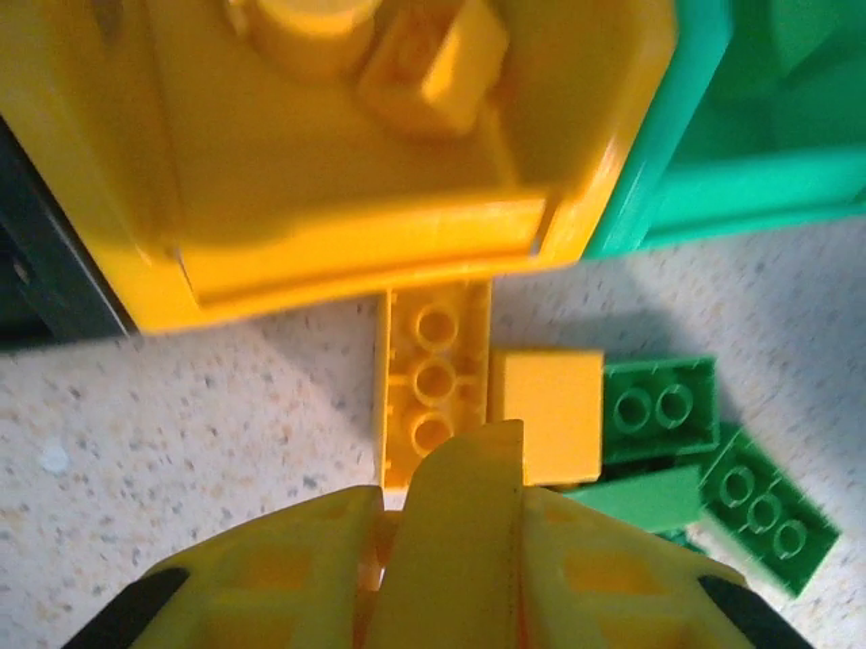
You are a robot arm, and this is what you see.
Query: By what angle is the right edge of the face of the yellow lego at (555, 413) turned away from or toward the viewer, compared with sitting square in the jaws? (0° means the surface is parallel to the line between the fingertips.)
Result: 16 degrees away
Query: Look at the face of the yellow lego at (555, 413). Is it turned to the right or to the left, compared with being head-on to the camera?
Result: right
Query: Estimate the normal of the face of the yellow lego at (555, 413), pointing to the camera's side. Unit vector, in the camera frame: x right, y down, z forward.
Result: [0.25, 0.02, -0.97]
